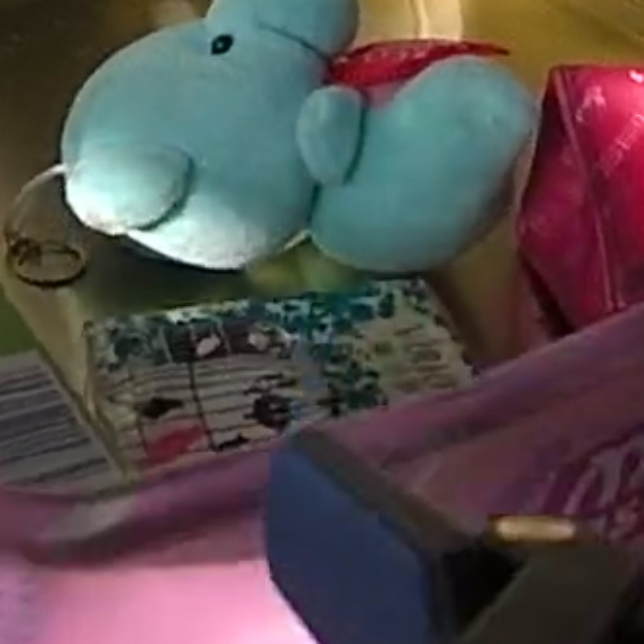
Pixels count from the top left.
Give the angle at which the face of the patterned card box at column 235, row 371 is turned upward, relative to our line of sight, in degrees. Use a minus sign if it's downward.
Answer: 49
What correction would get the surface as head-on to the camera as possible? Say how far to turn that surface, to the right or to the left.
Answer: Turn it left by 6 deg.
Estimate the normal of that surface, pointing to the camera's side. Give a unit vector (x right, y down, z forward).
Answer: [0.10, -0.77, -0.63]
